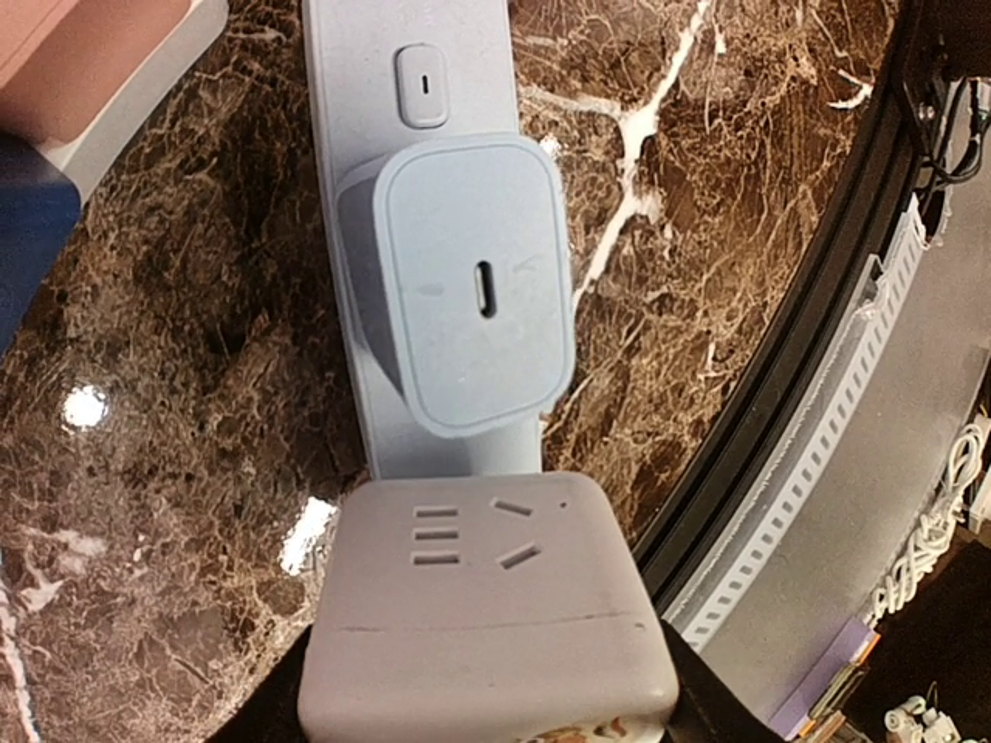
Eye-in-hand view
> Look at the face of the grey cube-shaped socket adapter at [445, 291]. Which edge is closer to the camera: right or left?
Left
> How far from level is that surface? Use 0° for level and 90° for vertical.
7°
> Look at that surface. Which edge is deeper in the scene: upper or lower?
Lower
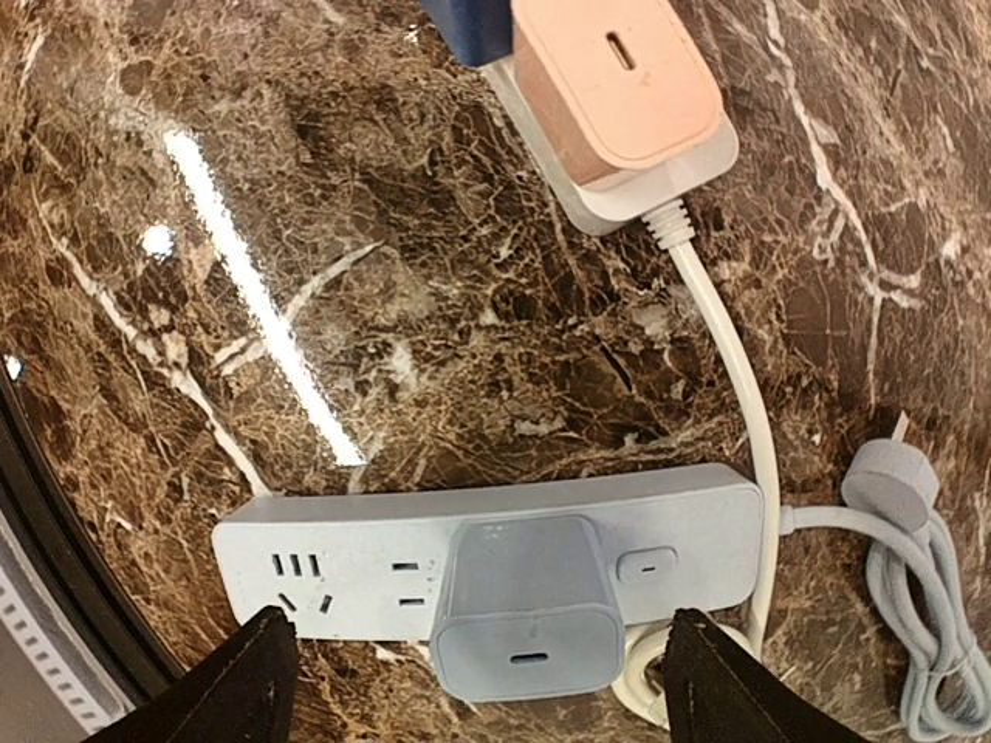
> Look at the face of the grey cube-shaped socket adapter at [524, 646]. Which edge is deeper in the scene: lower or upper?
Lower
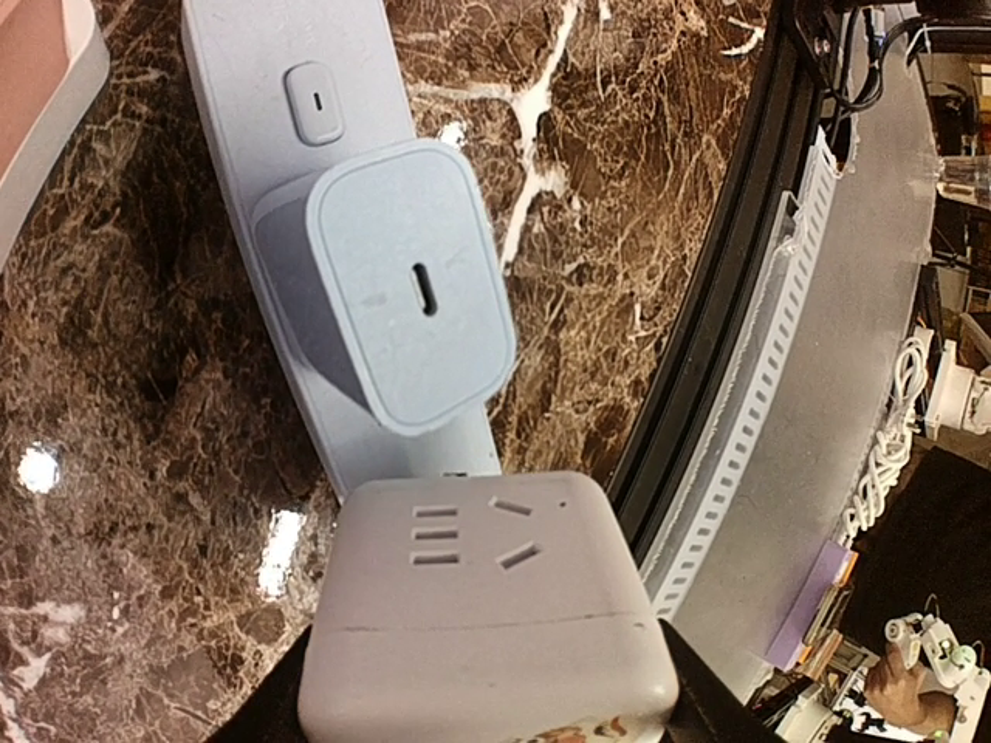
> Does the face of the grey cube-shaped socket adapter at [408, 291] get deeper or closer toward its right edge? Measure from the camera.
Deeper
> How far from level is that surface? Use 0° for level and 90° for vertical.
1°
